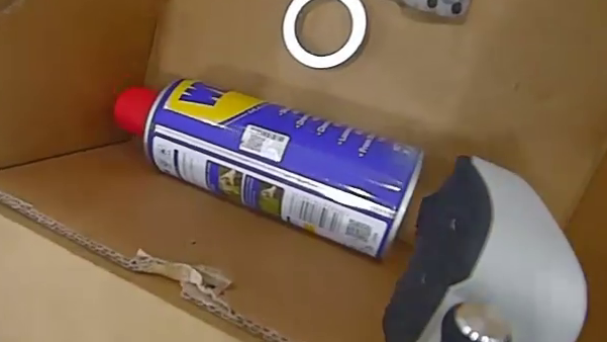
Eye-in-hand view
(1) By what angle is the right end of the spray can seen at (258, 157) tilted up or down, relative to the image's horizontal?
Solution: 21 degrees down
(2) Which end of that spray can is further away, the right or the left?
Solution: Left
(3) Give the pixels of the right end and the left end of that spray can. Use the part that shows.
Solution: (405, 213) and (115, 103)
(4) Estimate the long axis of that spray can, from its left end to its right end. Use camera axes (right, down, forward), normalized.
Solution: (0.91, 0.35, -0.21)
